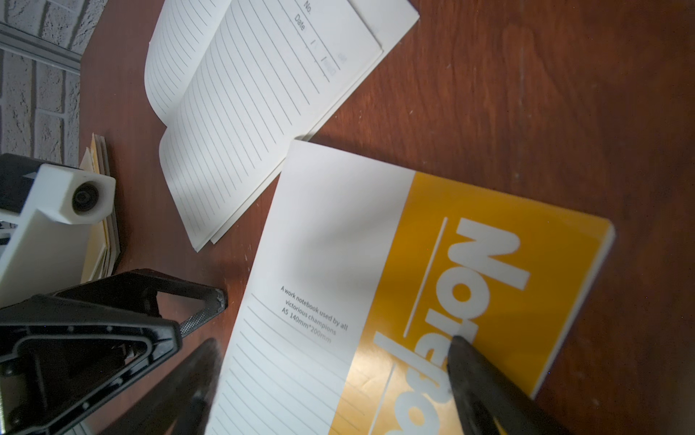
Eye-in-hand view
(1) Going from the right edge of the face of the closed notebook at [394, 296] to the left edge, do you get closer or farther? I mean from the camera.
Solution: farther
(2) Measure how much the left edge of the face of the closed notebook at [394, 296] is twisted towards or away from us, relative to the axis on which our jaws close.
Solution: away by 34°
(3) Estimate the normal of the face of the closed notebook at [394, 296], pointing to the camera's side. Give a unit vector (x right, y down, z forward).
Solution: x=-0.53, y=-0.01, z=-0.85
